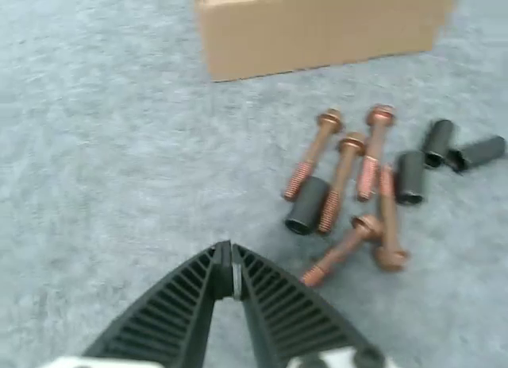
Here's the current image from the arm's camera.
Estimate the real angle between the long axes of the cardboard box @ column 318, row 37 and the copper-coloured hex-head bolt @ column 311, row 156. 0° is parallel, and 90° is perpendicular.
49 degrees

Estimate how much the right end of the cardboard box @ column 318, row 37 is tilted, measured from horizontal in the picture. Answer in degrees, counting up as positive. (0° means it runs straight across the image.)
6

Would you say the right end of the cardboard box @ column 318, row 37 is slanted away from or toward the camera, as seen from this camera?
Away

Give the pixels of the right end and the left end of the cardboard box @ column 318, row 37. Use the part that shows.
column 451, row 24 and column 201, row 49

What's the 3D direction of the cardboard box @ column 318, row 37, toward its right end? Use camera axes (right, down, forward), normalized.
(0.98, -0.15, 0.12)

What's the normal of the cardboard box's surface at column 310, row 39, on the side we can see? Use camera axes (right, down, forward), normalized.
(0.18, 0.86, -0.47)

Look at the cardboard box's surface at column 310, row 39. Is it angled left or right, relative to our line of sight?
Right

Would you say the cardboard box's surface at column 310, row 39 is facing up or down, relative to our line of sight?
Down

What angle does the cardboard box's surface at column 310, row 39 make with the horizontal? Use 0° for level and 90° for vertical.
89 degrees

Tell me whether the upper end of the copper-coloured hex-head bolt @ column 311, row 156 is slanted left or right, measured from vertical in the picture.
Right

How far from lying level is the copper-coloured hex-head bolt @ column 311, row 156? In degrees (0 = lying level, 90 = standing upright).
3 degrees

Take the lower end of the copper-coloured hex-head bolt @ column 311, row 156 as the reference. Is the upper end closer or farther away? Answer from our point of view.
Farther away

